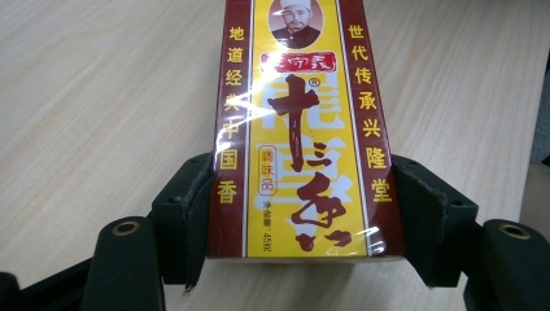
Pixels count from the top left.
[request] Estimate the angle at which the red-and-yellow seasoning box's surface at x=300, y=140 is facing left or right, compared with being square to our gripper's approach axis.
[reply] 1 deg left.
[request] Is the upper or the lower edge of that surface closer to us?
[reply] The lower edge.
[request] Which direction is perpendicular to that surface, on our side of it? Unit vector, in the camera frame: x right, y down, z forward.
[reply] (-0.02, -0.37, -0.93)
